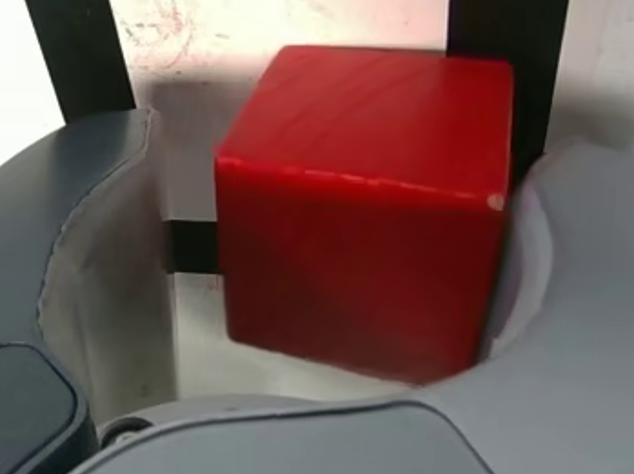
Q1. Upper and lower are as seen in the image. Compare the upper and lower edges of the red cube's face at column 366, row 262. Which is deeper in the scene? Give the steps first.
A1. Normal (right, down, forward): [-0.25, 0.59, -0.77]
Result: The lower edge

